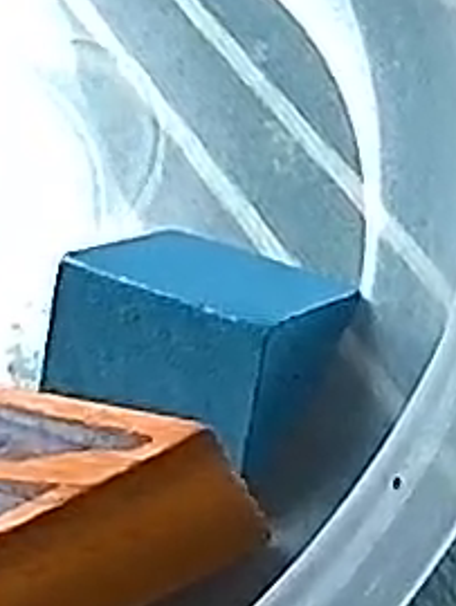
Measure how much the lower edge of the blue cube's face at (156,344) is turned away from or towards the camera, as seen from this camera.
4 deg away from the camera.
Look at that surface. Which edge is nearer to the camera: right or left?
The right edge.
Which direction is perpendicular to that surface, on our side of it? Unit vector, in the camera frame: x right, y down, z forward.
x=-0.38, y=0.04, z=-0.93
